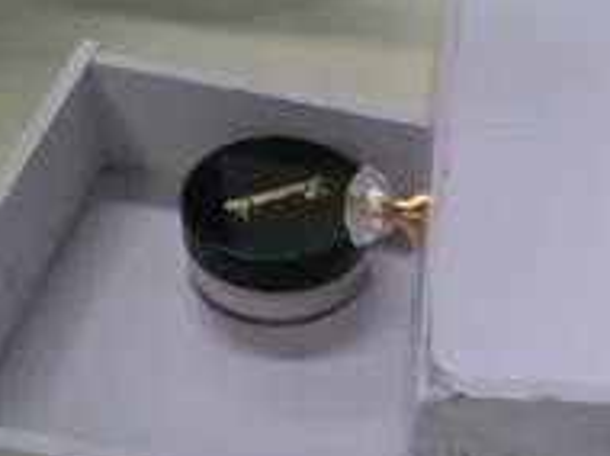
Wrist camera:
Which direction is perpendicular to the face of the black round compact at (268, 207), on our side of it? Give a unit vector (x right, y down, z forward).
x=0.02, y=-0.69, z=-0.72
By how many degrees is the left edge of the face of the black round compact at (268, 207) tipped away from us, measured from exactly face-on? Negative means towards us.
0
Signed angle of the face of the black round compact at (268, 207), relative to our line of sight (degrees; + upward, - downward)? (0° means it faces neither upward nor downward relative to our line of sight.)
45
